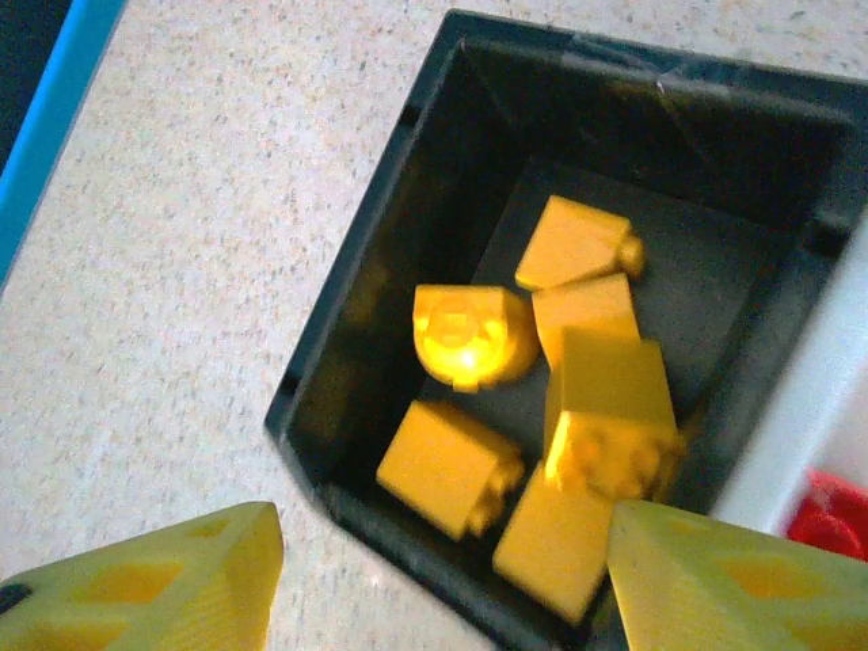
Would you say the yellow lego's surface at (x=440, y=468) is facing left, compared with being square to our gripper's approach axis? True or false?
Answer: True.
